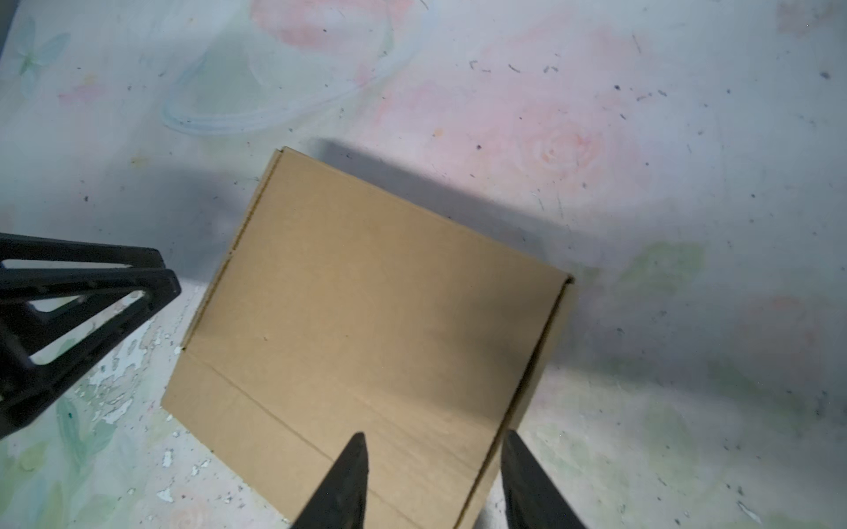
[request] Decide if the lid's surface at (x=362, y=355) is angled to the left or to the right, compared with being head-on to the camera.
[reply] left
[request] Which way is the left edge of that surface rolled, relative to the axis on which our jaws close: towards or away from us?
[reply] away
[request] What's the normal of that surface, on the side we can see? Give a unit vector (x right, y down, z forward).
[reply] [-0.24, -0.18, -0.95]
